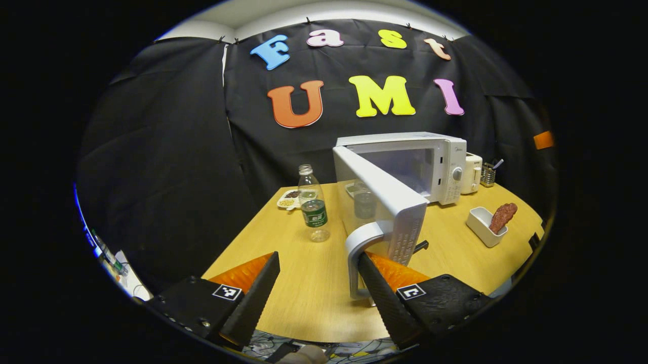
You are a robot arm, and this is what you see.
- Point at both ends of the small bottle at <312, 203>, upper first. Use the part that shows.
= <304, 164> and <321, 241>
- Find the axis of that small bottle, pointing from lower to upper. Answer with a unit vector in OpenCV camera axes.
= [-0.16, -0.97, -0.21]
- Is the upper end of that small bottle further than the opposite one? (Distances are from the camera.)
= No.
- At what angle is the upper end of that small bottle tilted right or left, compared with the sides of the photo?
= Left by 12 degrees.
